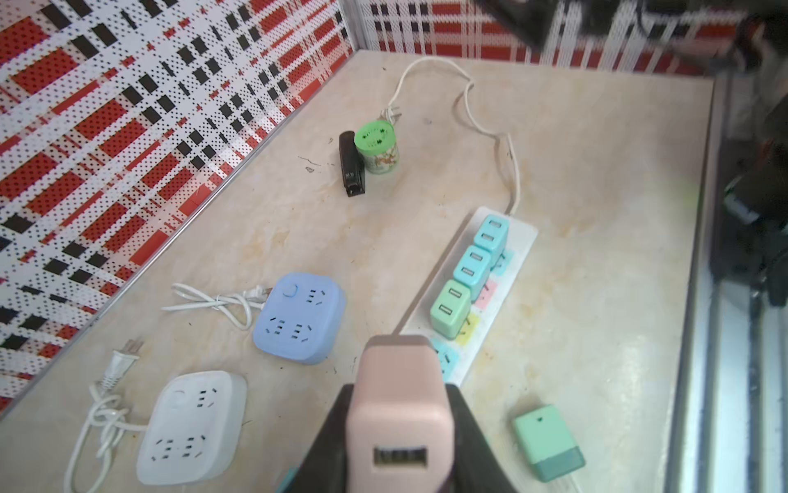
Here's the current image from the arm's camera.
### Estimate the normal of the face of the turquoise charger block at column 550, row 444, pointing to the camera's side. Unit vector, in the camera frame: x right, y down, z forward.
[-0.23, -0.55, -0.80]

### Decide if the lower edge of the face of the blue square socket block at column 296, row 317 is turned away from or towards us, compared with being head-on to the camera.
towards

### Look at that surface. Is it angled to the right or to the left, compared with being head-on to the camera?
left

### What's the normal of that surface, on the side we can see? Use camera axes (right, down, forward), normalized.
[-0.22, -0.51, -0.83]

